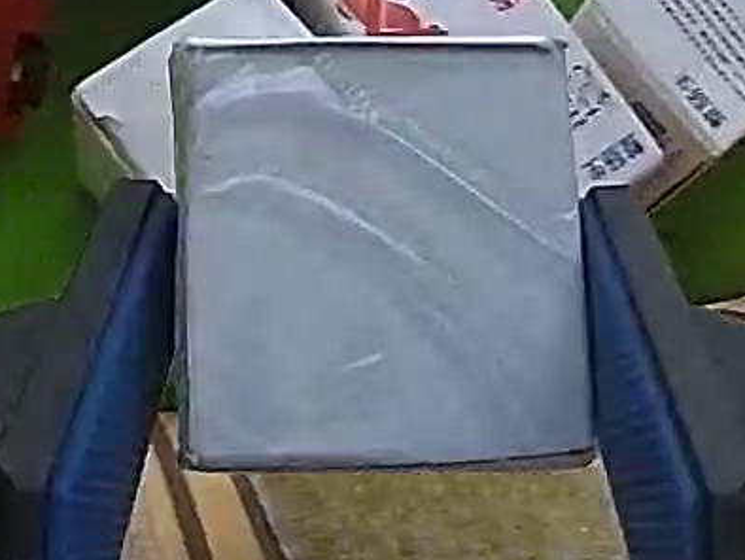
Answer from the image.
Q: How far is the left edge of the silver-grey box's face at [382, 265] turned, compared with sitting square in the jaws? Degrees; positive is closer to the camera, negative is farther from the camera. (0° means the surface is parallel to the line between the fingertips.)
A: 2
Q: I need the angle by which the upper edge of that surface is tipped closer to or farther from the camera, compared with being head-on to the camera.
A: farther by 9 degrees
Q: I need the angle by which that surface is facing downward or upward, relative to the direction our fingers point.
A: up by 42 degrees
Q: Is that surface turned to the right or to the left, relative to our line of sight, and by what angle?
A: right by 4 degrees
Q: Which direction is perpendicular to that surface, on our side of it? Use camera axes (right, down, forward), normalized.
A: x=0.06, y=-0.14, z=-0.99
